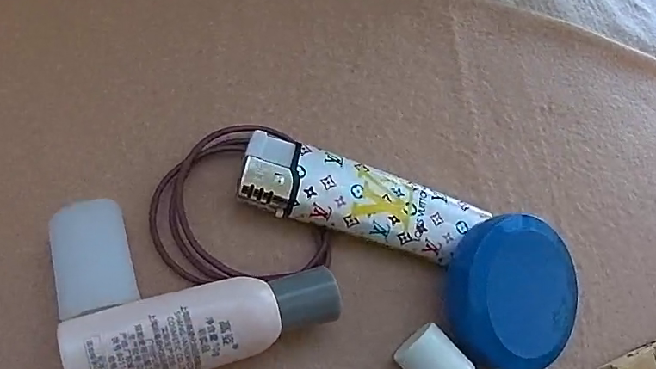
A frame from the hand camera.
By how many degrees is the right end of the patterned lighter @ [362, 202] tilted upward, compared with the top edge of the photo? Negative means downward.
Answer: -19
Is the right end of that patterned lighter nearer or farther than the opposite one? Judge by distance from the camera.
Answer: Farther
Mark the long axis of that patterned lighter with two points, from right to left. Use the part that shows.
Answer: [480, 244] and [242, 164]
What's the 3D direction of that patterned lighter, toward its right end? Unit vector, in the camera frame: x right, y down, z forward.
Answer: (0.93, 0.31, 0.17)
